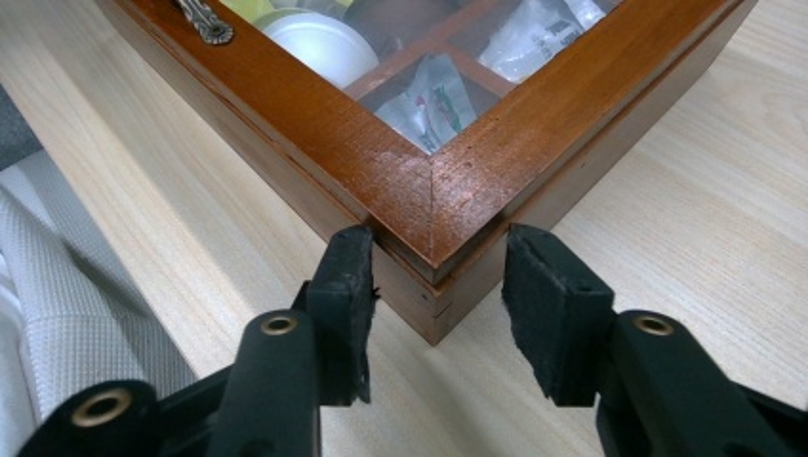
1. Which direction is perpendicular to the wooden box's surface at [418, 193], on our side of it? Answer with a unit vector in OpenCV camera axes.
[-0.05, -0.47, -0.88]
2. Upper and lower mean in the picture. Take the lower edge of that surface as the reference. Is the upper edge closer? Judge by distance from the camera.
no
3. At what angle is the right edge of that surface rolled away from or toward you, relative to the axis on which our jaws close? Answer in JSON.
{"direction": "toward", "degrees": 3}
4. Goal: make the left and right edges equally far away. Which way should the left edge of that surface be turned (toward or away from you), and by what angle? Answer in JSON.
{"turn": "toward", "degrees": 1}
